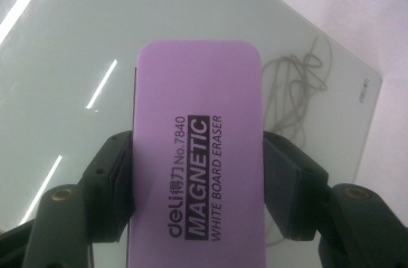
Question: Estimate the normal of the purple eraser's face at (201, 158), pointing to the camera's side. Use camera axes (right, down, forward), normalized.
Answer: (0.10, -0.14, -0.99)

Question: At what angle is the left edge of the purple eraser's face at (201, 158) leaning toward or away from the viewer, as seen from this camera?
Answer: 5° toward.

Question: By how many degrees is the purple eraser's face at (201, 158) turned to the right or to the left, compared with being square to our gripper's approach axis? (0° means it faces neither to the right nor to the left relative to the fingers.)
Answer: 2° left.

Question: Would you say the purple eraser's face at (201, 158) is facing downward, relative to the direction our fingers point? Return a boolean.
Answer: False

